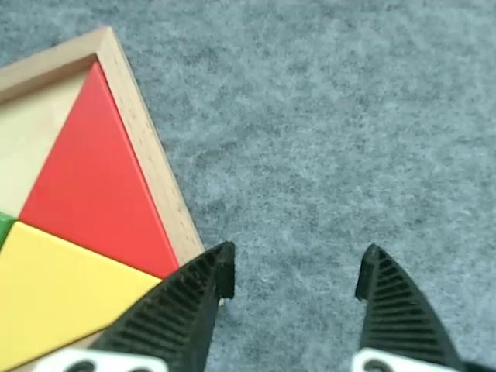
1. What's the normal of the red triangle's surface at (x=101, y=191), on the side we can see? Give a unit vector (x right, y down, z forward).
(-0.02, -0.16, -0.99)
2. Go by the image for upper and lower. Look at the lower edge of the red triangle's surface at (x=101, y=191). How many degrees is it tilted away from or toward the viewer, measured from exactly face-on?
Toward the viewer by 9°.
